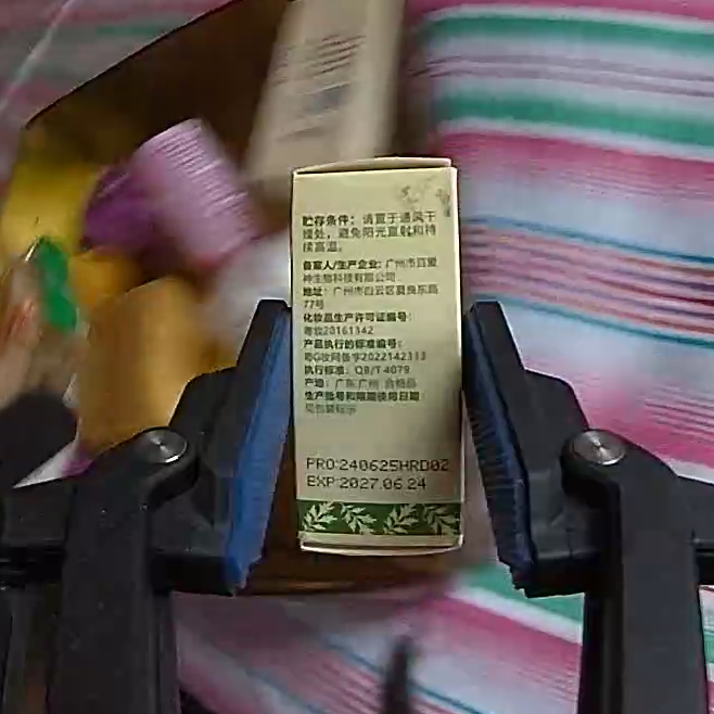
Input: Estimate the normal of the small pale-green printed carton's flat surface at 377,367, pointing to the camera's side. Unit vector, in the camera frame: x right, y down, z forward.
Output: x=-0.14, y=0.05, z=-0.99
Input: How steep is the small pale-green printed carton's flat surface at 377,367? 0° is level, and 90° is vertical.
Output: 27°.
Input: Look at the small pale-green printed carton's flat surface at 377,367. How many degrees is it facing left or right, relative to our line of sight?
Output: Left by 6°.
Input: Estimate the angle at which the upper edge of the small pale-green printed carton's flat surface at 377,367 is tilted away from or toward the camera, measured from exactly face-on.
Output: Toward the camera by 4°.
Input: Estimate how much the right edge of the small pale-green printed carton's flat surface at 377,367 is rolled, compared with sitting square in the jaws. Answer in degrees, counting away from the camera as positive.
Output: -6
